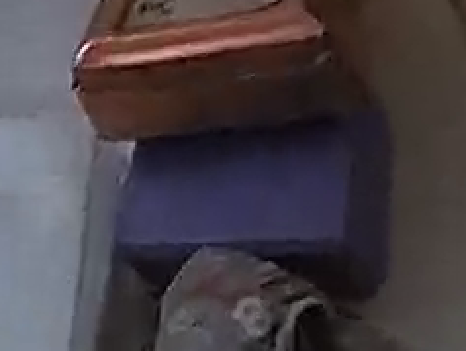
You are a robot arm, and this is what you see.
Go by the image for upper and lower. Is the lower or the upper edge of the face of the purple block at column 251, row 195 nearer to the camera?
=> The lower edge
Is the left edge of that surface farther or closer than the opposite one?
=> Farther
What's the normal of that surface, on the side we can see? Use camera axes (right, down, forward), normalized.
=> x=-0.33, y=-0.50, z=-0.80
